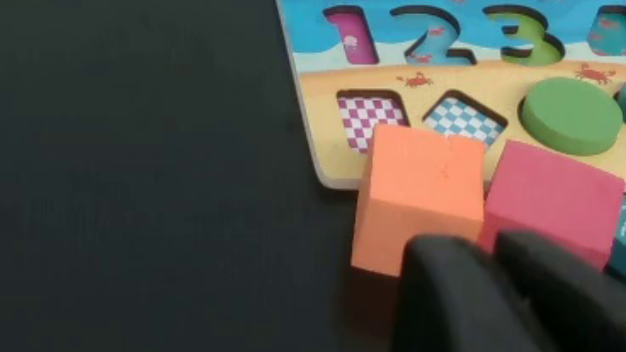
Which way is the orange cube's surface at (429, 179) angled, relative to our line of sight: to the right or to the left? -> Right
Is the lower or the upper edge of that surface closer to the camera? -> Lower
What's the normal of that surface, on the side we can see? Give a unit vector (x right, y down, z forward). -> (0.16, -0.68, -0.72)
